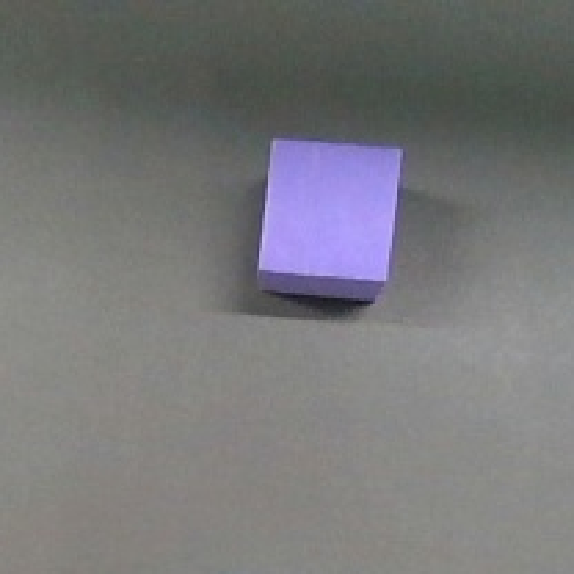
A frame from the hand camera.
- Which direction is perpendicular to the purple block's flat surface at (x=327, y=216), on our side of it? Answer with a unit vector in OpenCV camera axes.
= [0.00, -0.17, -0.99]
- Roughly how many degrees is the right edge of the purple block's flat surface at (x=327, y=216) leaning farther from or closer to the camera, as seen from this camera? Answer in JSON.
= {"direction": "farther", "degrees": 2}
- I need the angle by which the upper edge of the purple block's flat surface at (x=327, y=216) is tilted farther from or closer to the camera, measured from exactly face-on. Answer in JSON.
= {"direction": "farther", "degrees": 13}
